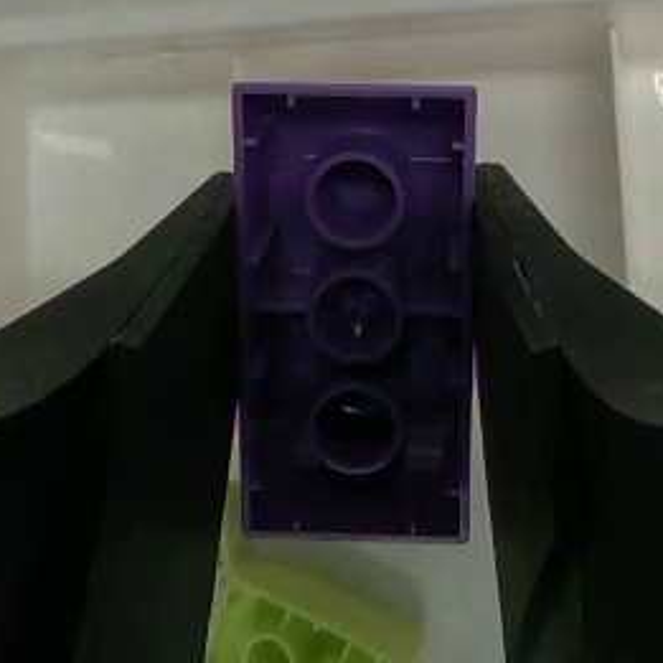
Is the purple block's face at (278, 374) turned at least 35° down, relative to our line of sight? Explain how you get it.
Normal (right, down, forward): [-0.07, 0.28, -0.96]
Result: no
